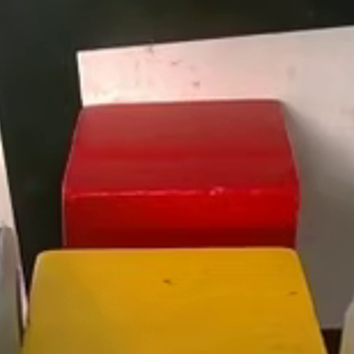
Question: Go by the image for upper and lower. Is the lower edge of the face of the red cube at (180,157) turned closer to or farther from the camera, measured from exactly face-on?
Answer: Closer.

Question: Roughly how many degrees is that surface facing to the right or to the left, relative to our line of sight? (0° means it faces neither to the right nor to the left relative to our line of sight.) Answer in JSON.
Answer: {"direction": "none", "degrees": 0}

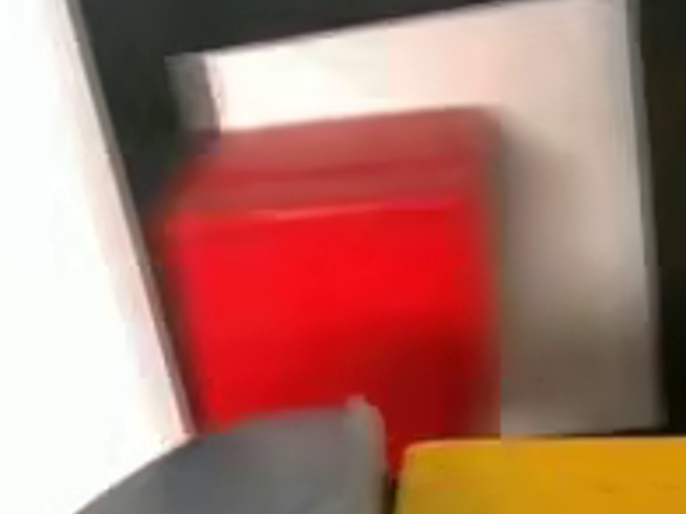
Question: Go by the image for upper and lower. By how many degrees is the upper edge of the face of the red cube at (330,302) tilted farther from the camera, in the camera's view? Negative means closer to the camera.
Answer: -22

